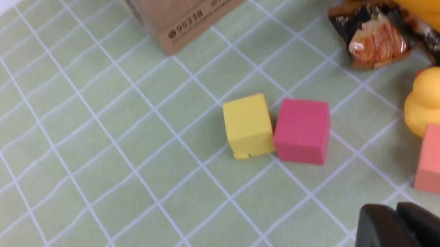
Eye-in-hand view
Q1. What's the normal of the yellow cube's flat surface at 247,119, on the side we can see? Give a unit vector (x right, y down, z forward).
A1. x=-0.28, y=-0.44, z=-0.86

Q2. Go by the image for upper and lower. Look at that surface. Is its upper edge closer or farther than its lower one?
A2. farther

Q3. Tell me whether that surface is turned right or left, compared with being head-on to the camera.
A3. left

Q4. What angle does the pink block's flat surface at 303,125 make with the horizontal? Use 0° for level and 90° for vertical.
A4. 3°

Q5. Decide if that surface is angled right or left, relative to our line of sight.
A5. left

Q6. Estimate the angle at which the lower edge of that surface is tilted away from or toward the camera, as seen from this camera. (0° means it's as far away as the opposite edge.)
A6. toward by 26°

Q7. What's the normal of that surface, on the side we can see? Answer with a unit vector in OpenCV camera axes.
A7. x=-0.31, y=-0.44, z=-0.84

